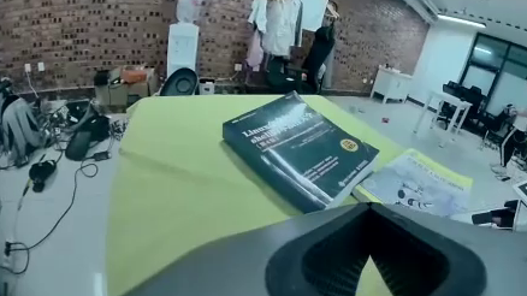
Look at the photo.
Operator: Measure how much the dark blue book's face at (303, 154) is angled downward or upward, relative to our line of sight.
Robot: up by 45°
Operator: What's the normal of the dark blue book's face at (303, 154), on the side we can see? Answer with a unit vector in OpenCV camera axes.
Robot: (-0.03, -0.72, -0.69)
